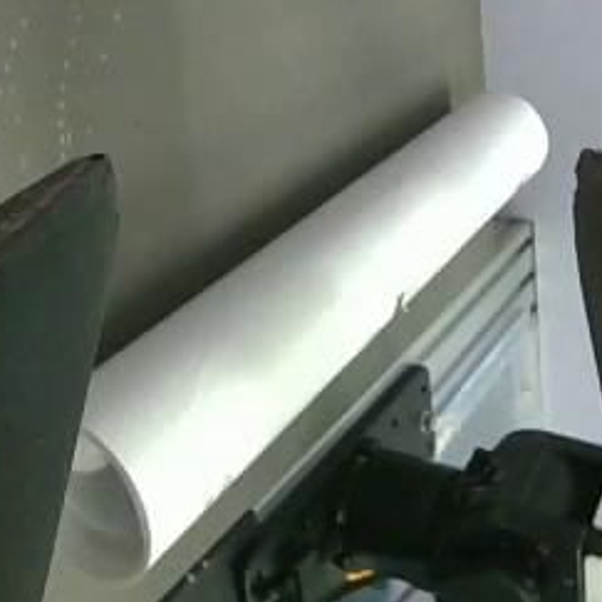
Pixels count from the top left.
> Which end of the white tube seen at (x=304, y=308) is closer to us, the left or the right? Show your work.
Ends: left (x=50, y=530); right (x=532, y=109)
Axis, right to left (right, down, forward): [-0.53, 0.44, -0.72]
Result: The left end
